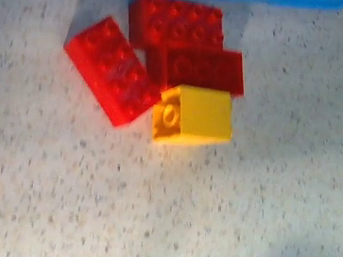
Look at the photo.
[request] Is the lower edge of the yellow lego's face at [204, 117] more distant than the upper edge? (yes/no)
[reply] No.
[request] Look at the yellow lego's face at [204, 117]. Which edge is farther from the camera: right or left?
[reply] The right edge.
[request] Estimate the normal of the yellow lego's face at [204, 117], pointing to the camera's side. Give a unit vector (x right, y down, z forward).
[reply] [0.58, -0.14, -0.80]
